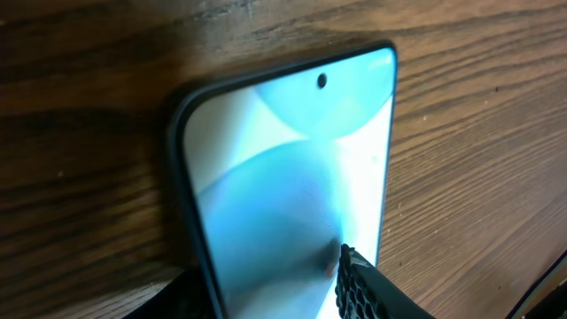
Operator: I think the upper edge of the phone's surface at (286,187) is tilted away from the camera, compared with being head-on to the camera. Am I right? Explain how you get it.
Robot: Normal (right, down, forward): (0.48, 0.30, -0.82)
Result: No.
